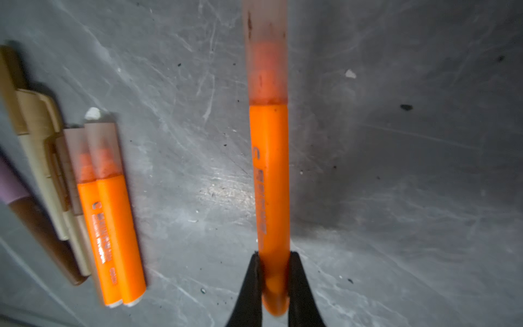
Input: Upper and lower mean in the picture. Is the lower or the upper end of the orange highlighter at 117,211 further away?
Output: the lower end
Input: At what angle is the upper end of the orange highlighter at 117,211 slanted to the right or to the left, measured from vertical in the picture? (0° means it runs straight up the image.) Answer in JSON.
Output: {"direction": "left", "degrees": 12}
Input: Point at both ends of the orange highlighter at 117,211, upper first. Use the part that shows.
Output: 97,122 and 137,303
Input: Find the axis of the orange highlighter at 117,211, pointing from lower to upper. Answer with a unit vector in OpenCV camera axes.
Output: (-0.07, -0.97, -0.22)
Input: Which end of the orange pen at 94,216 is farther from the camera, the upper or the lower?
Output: the lower end
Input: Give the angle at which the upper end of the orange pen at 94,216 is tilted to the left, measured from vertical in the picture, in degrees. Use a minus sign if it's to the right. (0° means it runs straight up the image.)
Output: 13
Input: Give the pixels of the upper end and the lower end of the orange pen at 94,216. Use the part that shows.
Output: 73,128 and 115,306
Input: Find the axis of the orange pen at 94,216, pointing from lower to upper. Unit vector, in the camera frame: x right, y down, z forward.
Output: (-0.09, -0.98, -0.19)
